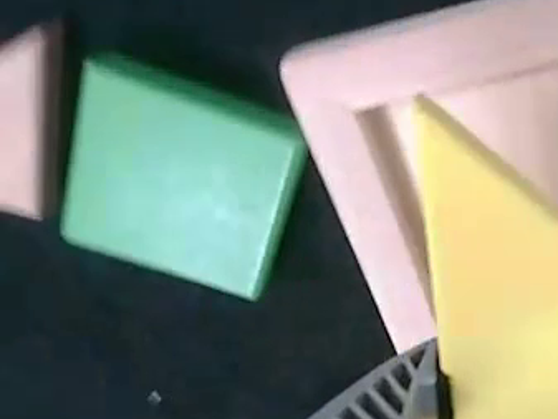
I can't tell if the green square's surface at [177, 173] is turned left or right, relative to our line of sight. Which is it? left
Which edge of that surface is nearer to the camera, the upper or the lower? the upper edge
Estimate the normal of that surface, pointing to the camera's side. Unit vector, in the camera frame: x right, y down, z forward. x=-0.24, y=0.41, z=-0.88
